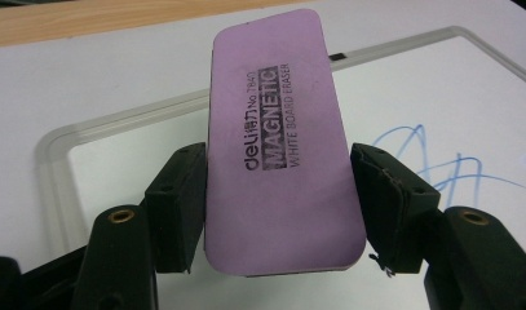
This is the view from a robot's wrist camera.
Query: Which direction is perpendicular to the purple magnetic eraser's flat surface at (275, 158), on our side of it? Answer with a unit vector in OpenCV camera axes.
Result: x=-0.16, y=-0.41, z=-0.90
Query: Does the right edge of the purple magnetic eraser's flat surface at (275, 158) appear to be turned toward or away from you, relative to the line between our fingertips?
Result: toward
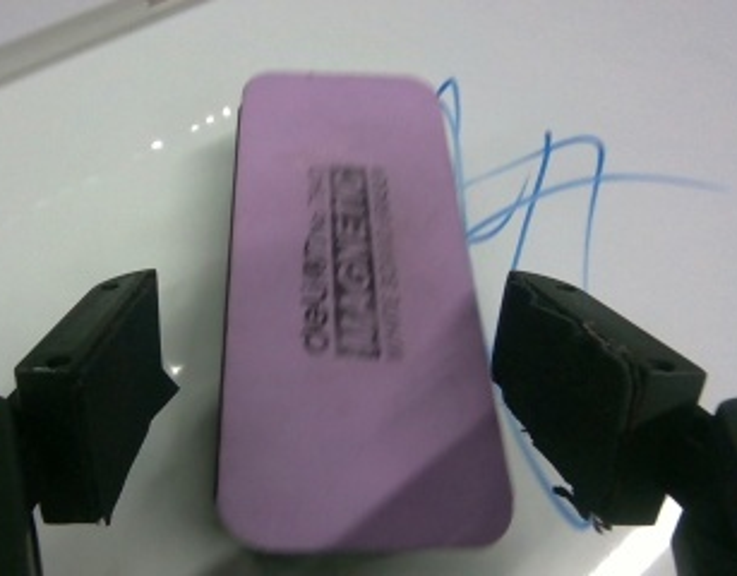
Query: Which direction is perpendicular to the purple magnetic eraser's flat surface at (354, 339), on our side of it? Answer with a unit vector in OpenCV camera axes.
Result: x=0.19, y=-0.43, z=-0.88
